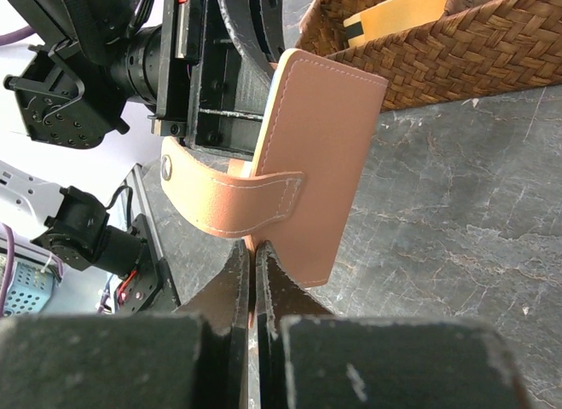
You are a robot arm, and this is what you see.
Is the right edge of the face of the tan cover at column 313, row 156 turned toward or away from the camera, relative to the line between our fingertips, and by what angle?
24 degrees away from the camera
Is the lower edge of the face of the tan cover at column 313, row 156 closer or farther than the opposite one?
Farther
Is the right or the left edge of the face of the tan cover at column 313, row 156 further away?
The right edge
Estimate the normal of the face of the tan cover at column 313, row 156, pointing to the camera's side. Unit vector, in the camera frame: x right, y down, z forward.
x=0.46, y=0.34, z=-0.82
